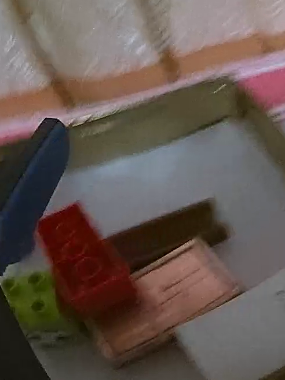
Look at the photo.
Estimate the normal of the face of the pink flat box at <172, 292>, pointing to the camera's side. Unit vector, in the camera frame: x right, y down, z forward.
(-0.31, -0.60, -0.74)
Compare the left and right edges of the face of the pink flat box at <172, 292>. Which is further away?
the left edge
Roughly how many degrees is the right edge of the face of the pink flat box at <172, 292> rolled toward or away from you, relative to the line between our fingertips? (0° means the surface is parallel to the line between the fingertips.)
13 degrees toward me
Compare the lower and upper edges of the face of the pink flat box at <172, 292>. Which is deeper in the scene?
the upper edge
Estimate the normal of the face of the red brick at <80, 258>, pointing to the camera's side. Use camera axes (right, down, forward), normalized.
(-0.33, -0.63, -0.71)
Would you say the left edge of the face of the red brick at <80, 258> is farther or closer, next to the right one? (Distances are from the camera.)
farther
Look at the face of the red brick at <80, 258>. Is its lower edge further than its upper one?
no
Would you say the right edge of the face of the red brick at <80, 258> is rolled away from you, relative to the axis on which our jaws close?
no
